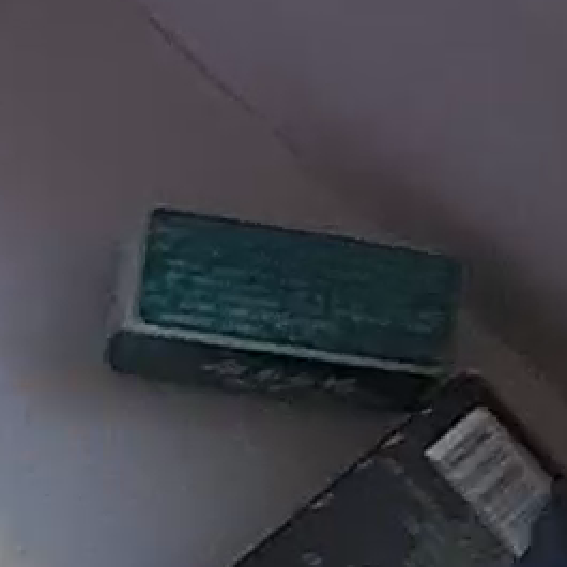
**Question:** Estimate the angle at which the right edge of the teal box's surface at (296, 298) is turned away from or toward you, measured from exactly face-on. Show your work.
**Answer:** Normal (right, down, forward): (0.16, -0.39, -0.91)
Result: Away by 10 deg

